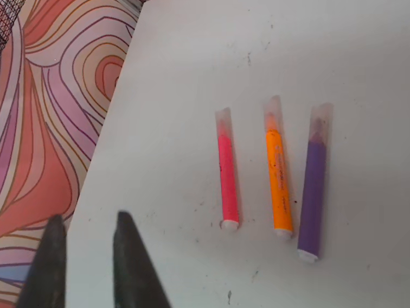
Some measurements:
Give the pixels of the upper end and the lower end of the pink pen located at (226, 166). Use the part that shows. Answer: (222, 107) and (231, 231)
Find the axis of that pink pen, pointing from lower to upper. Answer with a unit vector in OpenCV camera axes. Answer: (0.01, -0.86, 0.51)
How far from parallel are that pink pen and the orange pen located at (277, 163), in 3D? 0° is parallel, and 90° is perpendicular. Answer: 4°
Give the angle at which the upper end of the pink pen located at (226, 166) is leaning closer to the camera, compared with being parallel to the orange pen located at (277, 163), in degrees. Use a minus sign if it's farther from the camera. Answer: -1
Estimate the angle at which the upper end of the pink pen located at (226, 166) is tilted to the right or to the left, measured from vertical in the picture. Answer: Left by 4°
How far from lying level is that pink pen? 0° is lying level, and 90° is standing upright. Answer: 1°
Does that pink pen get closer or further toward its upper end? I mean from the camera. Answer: Further
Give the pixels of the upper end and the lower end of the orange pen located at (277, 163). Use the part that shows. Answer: (270, 95) and (283, 238)
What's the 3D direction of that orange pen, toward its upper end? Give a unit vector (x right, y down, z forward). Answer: (0.08, -0.87, 0.48)
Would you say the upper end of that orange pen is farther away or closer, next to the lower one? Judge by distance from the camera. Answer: Farther away
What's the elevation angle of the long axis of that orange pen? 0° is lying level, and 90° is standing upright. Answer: 3°
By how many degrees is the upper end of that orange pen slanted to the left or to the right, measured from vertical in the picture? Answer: Left by 5°
